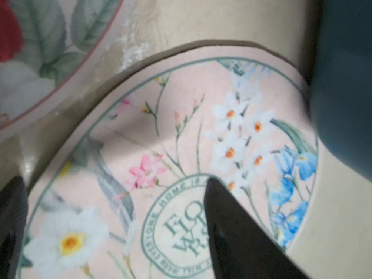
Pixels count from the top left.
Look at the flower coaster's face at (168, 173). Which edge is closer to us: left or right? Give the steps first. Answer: Normal (right, down, forward): [0.50, 0.50, -0.71]
Result: The left edge.
